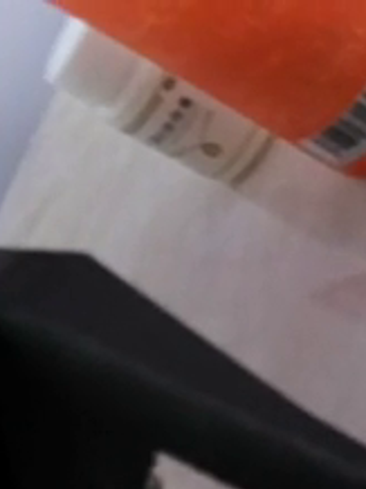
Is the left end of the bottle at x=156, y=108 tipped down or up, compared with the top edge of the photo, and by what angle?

Up by 32°.

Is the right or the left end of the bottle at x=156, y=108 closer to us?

The left end.

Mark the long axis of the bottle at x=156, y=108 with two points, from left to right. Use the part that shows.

x=55, y=45 and x=255, y=171

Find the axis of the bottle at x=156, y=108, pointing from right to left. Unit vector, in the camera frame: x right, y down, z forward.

[-0.82, -0.48, -0.30]

